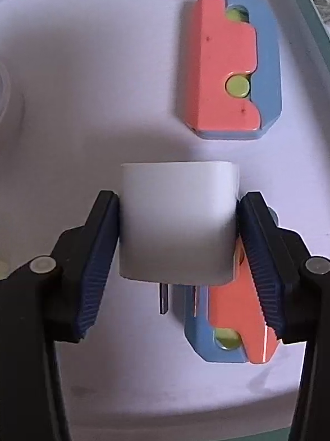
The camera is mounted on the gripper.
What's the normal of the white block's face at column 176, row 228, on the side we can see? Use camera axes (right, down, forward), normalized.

[-0.25, 0.18, -0.95]

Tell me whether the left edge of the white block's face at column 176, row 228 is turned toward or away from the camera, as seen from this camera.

away

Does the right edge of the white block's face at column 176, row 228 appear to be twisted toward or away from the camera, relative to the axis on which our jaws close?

toward

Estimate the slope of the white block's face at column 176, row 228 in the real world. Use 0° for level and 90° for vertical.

9°

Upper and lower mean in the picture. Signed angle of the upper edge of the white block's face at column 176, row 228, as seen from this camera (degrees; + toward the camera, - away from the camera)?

12

